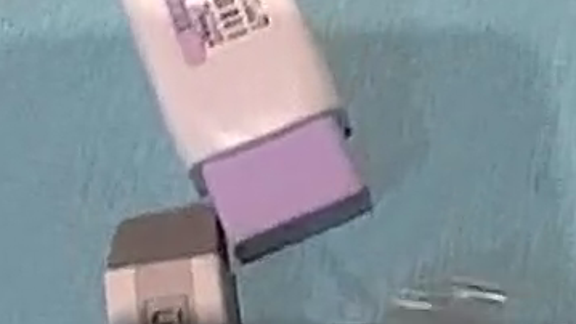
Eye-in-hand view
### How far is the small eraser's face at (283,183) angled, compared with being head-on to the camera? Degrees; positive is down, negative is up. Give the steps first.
Normal (right, down, forward): [-0.10, 0.00, -0.99]
Result: 1

